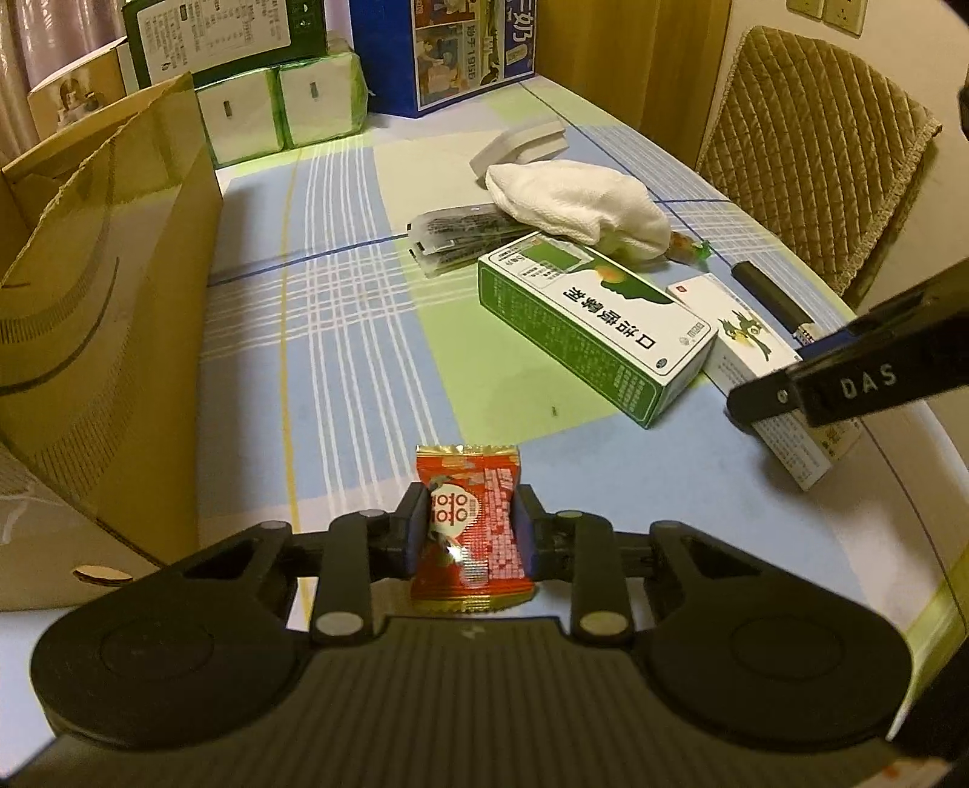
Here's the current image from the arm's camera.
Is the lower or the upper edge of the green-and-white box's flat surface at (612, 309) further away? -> Upper.
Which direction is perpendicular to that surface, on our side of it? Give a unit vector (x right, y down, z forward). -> [0.01, -0.62, -0.78]
